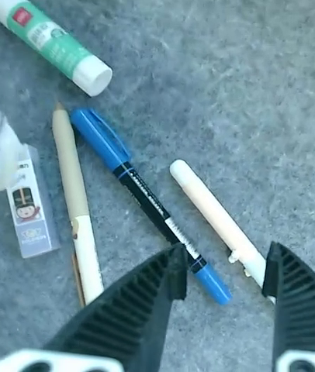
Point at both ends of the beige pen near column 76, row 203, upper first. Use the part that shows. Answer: column 58, row 103 and column 95, row 301
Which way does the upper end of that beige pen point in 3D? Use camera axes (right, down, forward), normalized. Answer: x=-0.20, y=-0.97, z=0.14
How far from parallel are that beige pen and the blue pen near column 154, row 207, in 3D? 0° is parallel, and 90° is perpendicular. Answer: 26°
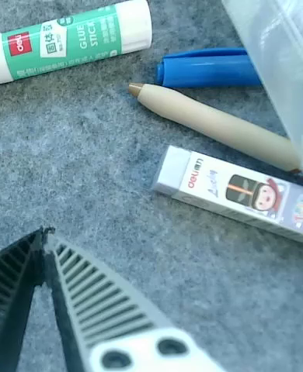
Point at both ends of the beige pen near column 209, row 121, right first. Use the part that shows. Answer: column 301, row 163 and column 128, row 85
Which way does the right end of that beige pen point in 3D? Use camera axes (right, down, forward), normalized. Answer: x=0.88, y=0.47, z=0.02
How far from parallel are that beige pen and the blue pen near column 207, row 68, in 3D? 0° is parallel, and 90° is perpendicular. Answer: 29°
